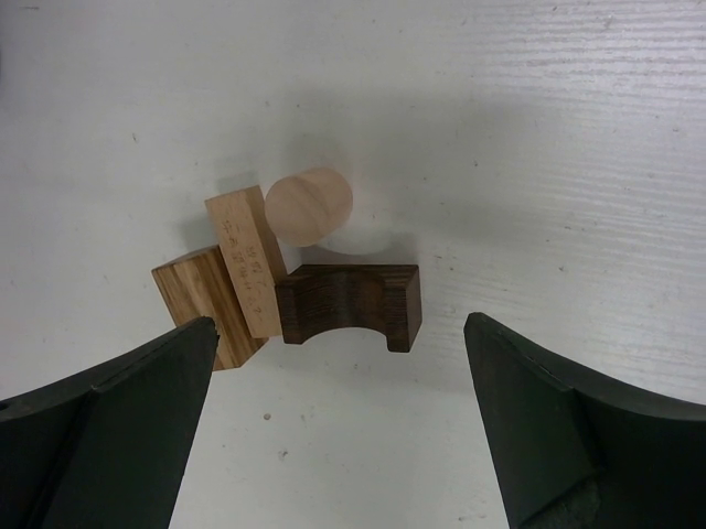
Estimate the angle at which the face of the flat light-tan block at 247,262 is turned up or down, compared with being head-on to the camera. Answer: down by 22°
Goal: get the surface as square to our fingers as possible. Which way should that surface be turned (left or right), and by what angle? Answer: turn it right by 22°
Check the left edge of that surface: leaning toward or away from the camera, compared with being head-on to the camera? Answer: away from the camera
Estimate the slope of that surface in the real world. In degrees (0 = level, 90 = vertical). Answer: 0°
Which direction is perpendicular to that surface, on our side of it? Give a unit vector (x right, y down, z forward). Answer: (-0.33, 0.32, -0.89)
